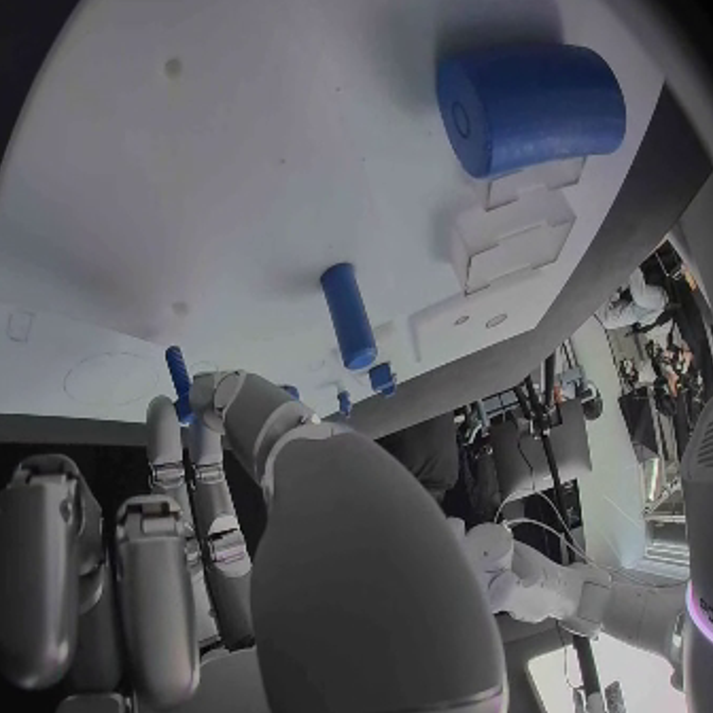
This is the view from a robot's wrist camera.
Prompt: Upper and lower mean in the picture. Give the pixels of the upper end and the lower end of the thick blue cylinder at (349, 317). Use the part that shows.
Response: (334, 266) and (364, 367)

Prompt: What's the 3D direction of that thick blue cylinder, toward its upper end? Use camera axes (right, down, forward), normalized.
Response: (-0.29, -0.89, 0.36)

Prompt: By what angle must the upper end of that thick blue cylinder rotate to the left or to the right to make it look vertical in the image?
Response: turn it 16° to the right

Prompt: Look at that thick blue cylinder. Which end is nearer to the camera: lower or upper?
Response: the lower end

